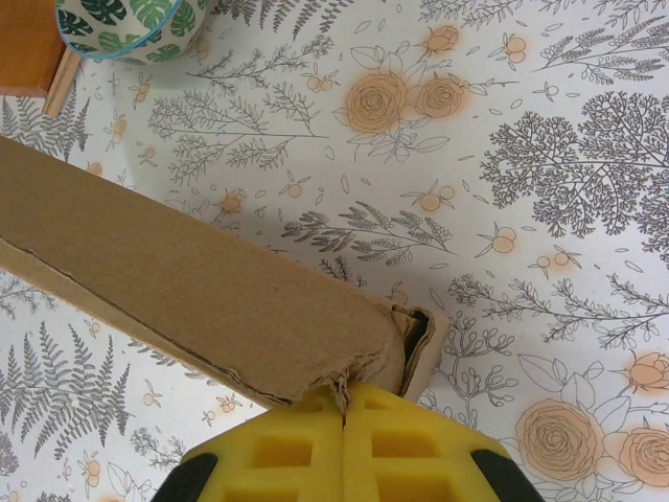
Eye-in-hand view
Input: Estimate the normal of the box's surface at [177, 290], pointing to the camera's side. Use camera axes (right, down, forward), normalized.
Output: x=0.06, y=-0.80, z=-0.60
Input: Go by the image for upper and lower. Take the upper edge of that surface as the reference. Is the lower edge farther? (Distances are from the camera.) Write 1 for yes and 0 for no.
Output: 0
